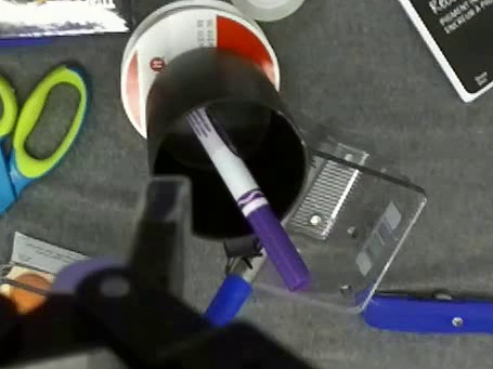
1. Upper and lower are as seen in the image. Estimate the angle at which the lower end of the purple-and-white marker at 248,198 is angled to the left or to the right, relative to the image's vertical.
To the right by 32°
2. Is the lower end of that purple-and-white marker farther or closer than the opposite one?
Closer
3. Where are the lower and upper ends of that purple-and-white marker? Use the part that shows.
304,287 and 194,110
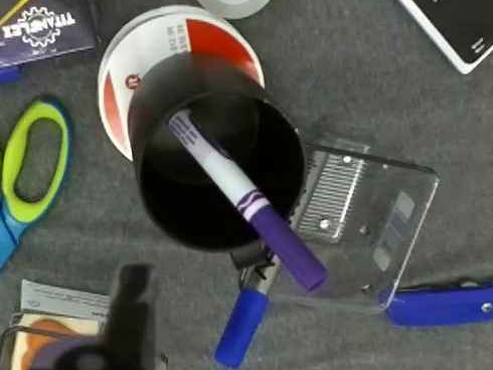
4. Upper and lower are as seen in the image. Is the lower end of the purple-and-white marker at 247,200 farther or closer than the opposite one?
Closer
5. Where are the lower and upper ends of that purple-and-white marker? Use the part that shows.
322,284 and 173,115
